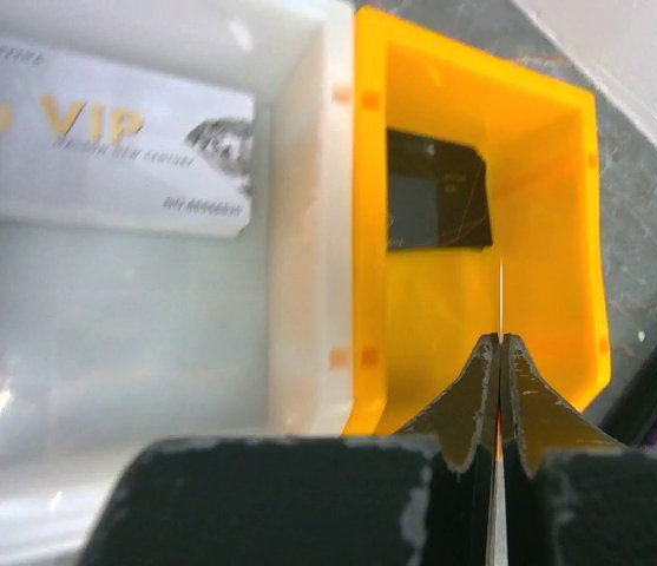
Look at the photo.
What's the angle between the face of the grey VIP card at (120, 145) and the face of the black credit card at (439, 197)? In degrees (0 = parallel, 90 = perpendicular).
3 degrees
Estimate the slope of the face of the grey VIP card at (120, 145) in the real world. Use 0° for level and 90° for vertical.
4 degrees
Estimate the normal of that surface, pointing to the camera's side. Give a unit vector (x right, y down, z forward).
(0.27, -0.04, -0.96)
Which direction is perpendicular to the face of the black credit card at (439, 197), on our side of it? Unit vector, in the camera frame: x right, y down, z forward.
(0.29, -0.09, -0.95)
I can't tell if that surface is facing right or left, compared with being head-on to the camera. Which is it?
Right
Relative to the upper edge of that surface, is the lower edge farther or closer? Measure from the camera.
Closer
